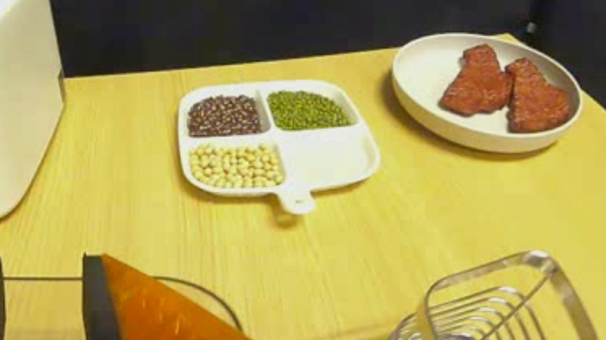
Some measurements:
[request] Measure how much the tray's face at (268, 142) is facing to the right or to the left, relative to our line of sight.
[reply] to the right by 5 degrees
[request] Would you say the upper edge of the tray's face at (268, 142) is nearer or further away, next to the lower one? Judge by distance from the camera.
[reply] further away
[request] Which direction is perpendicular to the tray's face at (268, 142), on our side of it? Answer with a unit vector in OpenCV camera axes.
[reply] [0.10, -0.75, -0.66]
